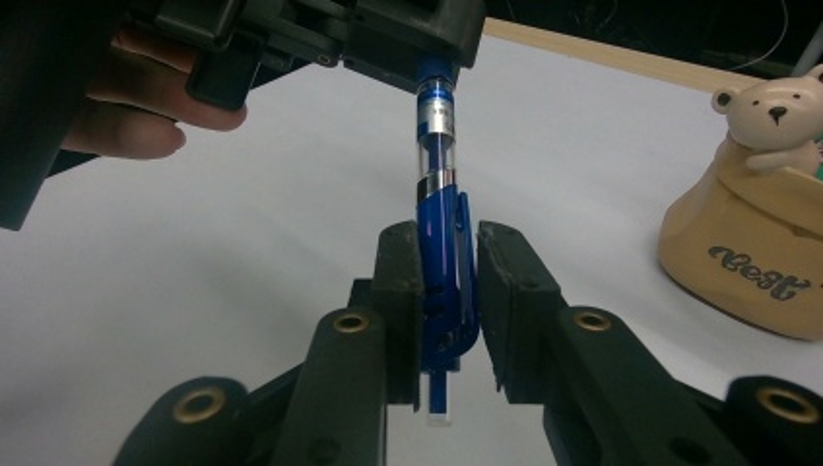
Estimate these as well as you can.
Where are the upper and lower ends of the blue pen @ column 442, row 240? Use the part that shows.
column 432, row 60 and column 452, row 424

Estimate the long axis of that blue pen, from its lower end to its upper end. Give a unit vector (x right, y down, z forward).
[-0.02, -0.93, 0.37]

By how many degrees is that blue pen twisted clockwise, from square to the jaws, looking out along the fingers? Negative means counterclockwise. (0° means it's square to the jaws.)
-2

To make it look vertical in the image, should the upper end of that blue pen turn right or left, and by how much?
turn it right by 3°

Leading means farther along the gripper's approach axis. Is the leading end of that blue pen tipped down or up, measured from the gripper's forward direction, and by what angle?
up by 50°

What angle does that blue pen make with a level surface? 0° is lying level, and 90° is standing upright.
23°

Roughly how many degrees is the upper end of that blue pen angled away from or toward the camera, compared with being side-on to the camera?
away from the camera by 24°

